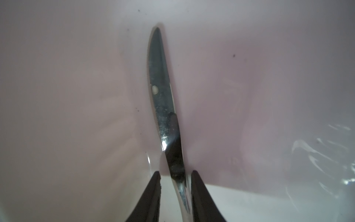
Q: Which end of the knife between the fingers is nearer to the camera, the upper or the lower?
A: upper
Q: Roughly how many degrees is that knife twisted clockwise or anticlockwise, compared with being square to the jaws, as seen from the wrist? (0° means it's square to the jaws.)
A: 11° anticlockwise
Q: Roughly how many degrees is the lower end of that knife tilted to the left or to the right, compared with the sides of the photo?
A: 11° right
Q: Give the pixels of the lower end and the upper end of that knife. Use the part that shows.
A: (187, 221) and (149, 28)
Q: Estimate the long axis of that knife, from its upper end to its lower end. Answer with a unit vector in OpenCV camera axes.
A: x=0.17, y=0.95, z=0.25
